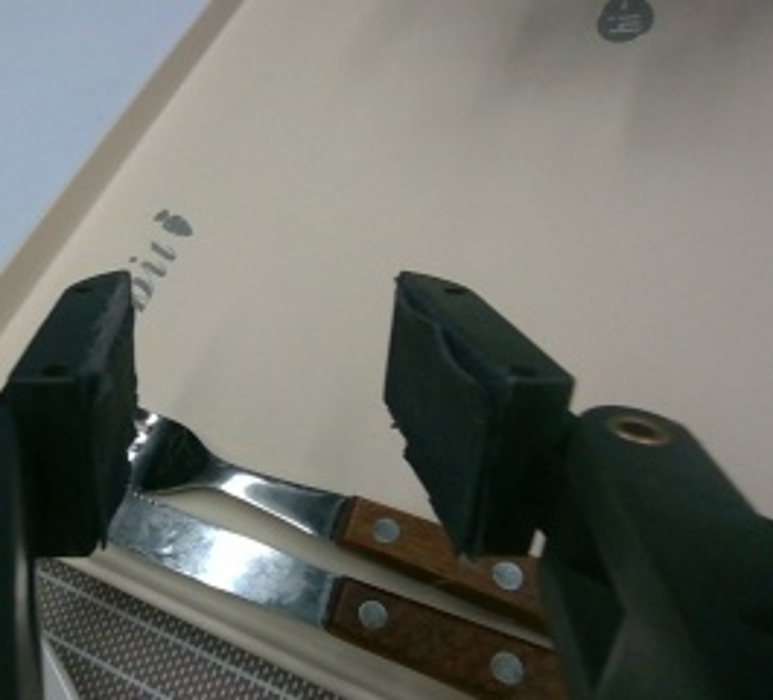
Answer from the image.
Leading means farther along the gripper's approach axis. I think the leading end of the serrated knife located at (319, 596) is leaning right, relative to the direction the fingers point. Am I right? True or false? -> False.
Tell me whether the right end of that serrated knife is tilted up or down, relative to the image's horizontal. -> Down.
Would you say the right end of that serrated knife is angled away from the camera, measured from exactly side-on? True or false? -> False.
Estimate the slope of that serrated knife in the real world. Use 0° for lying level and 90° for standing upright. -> 6°.
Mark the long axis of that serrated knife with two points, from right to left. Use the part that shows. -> (564, 693) and (115, 513)
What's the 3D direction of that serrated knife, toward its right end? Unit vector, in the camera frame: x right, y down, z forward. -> [0.94, 0.16, -0.31]
